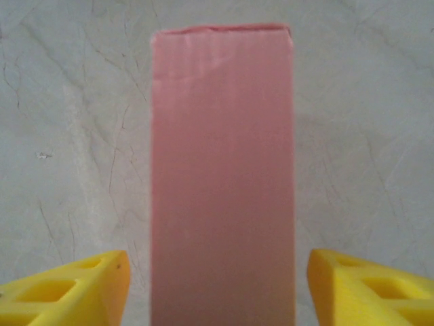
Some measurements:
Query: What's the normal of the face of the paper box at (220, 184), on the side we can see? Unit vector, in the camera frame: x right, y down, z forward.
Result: [-0.05, -0.06, -1.00]
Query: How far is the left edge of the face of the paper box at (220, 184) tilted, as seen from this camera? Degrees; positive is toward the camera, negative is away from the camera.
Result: -2
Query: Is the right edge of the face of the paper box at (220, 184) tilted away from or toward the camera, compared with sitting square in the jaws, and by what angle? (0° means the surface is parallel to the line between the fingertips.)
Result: 3 degrees toward the camera
